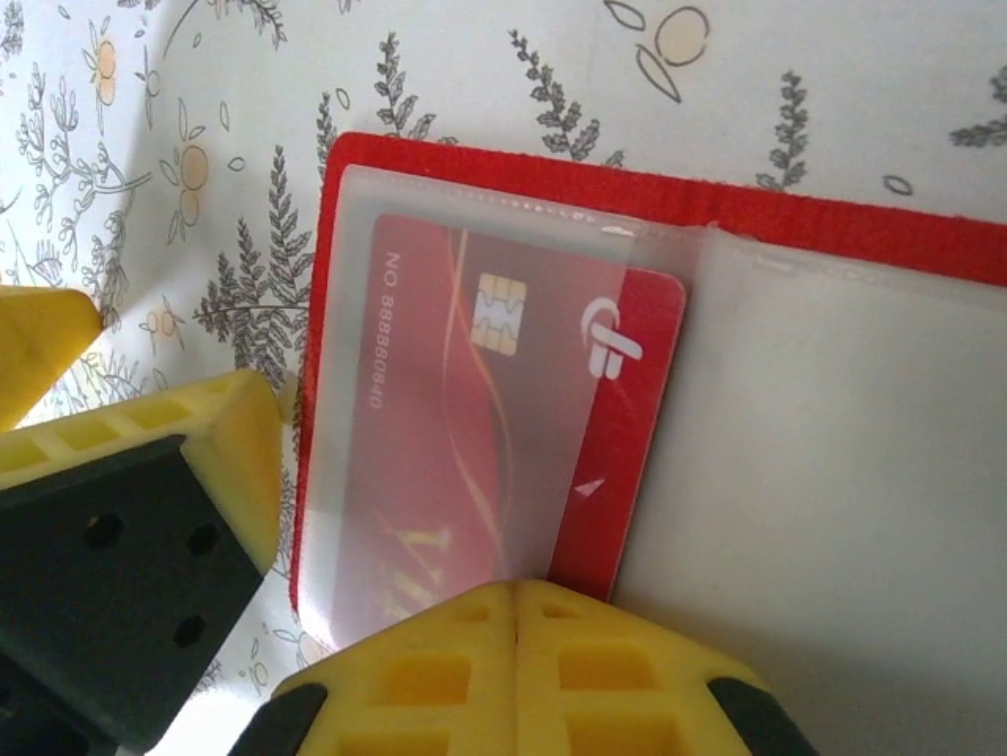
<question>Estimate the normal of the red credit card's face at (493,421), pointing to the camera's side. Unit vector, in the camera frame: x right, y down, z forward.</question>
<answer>(-0.59, 0.11, -0.80)</answer>
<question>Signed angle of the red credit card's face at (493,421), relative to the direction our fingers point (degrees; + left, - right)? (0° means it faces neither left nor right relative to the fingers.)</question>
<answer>37</answer>
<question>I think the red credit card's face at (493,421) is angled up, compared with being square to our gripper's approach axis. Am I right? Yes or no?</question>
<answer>yes</answer>
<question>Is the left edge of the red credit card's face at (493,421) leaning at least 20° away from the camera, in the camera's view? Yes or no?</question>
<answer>yes</answer>
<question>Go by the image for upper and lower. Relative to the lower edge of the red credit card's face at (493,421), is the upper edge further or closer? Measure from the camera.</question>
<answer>closer</answer>
